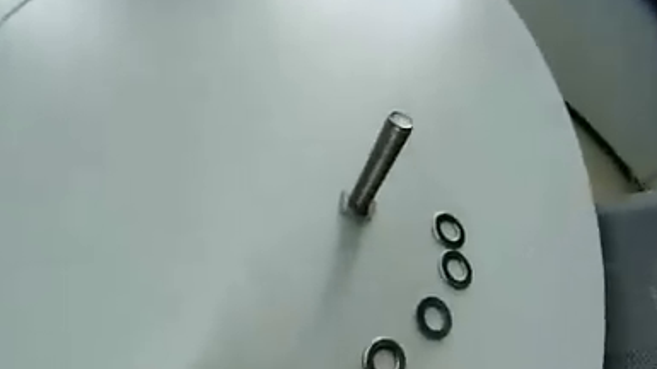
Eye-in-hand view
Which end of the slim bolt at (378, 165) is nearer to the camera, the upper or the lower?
The upper end
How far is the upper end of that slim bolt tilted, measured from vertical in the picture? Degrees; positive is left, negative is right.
-28
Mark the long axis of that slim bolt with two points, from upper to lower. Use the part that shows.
(404, 113) and (349, 218)
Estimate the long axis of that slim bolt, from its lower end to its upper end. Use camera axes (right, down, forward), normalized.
(0.22, -0.56, -0.80)
